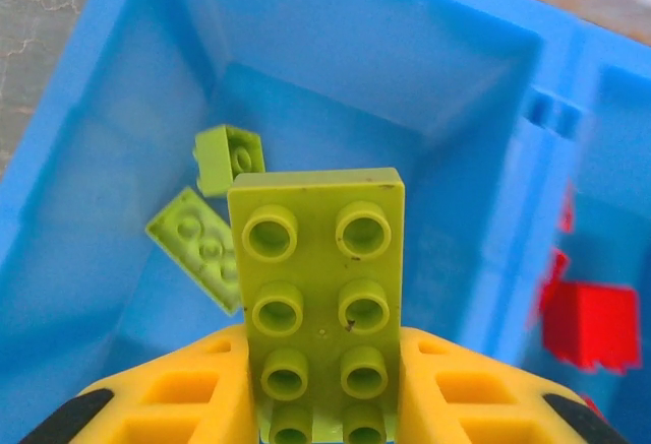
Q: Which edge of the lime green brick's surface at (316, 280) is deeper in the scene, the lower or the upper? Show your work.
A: Normal (right, down, forward): x=-0.01, y=0.31, z=-0.95
Result: the lower edge
